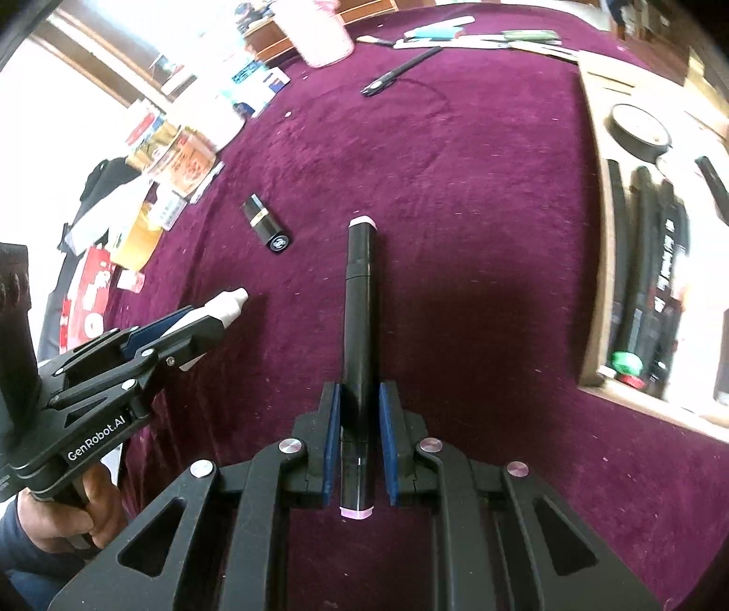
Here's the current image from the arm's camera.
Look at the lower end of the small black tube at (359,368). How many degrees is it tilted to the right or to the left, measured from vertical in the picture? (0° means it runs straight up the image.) 1° to the left
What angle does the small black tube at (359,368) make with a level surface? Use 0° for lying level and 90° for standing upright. 0°
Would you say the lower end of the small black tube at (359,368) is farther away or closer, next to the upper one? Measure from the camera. closer
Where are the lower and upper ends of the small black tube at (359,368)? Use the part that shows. (355,519) and (363,216)
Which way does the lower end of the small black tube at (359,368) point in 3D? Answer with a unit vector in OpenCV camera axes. (-0.02, 0.94, -0.35)
